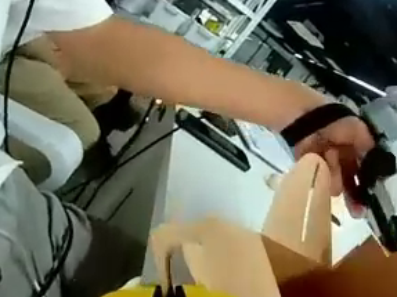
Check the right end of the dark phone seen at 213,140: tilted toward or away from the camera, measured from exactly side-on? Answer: Away.
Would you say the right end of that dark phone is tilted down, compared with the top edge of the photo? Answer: Yes.
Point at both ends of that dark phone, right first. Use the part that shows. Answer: 250,166 and 176,114
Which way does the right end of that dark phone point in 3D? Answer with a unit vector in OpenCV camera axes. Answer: (0.81, 0.56, 0.18)
